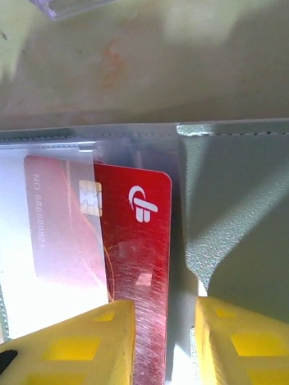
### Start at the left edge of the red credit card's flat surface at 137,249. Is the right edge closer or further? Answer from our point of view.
closer

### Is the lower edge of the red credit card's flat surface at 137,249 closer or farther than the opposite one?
farther

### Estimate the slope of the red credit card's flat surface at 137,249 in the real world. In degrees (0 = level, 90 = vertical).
3 degrees

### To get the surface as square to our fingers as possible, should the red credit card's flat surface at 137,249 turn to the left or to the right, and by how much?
turn it 25 degrees to the right

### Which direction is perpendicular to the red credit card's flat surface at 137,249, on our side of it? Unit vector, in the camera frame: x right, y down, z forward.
[-0.46, 0.26, -0.85]

